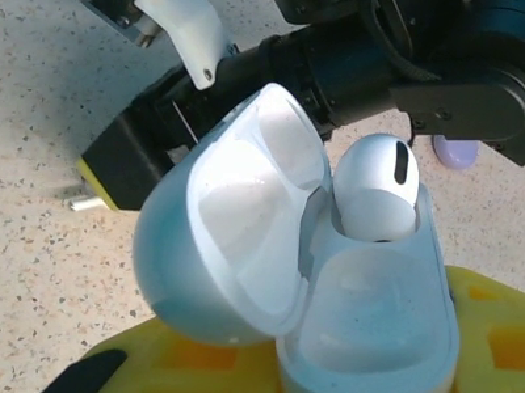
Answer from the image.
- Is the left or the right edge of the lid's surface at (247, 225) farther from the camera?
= Right.
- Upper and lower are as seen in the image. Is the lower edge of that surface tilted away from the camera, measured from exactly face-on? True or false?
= False.
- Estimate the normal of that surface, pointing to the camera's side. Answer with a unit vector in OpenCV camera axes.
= [0.78, -0.41, -0.48]
